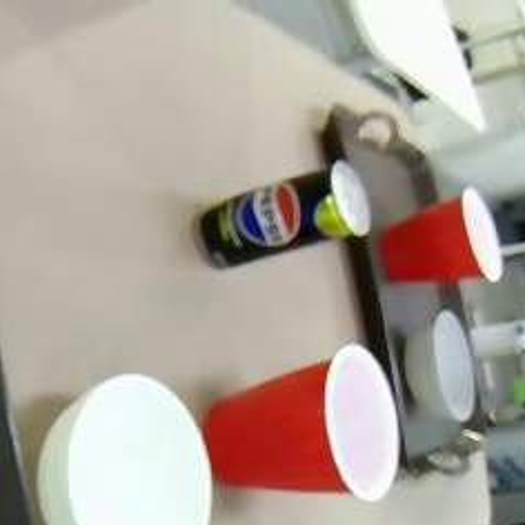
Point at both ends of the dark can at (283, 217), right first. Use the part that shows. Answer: (367, 196) and (199, 241)
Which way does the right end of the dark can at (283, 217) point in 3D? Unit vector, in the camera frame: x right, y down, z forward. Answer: x=0.86, y=-0.22, z=-0.46
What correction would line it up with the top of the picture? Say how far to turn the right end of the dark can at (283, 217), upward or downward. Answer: turn it down by 15 degrees
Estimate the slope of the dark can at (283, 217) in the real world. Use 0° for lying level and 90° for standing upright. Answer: 88 degrees
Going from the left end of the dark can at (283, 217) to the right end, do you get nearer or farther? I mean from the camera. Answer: nearer
